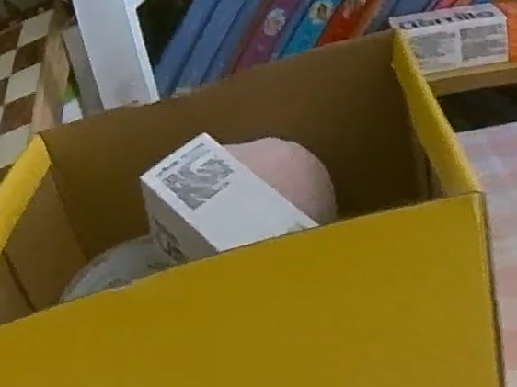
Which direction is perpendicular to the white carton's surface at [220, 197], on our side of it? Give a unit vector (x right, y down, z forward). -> x=-0.02, y=-0.65, z=-0.76
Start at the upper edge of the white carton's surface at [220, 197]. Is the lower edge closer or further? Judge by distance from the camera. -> Closer
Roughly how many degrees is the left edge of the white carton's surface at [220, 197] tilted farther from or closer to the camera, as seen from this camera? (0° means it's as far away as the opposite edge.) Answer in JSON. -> {"direction": "farther", "degrees": 5}
